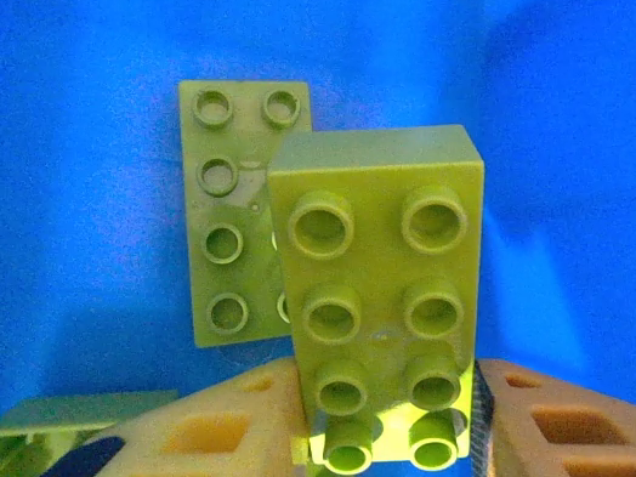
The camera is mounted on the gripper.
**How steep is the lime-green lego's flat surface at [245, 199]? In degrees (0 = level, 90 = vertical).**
1°.

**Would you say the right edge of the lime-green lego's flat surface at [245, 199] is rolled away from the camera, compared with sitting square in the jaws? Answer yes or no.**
Yes.

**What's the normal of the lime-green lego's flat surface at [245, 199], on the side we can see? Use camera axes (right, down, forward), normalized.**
x=0.16, y=0.00, z=-0.99

